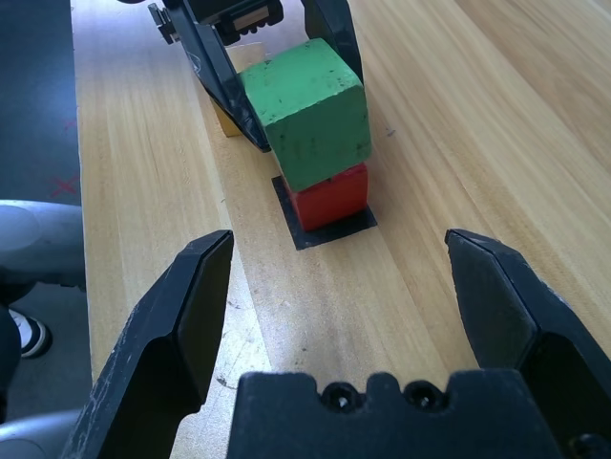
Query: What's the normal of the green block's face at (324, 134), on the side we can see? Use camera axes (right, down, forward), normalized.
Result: x=0.33, y=0.71, z=-0.62
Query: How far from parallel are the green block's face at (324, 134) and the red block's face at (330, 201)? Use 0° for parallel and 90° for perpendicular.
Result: 12°
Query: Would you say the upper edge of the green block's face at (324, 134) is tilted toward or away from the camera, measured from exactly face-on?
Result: toward
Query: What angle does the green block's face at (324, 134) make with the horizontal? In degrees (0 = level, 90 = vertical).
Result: 78°
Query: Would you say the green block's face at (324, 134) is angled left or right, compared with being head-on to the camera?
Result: right
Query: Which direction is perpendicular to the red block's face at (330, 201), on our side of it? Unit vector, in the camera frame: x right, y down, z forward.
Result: x=0.34, y=0.82, z=-0.46
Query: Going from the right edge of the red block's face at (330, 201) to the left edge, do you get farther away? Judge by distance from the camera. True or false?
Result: false
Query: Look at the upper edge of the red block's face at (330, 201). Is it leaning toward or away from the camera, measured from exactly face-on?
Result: toward
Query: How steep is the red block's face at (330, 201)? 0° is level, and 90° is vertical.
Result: 90°
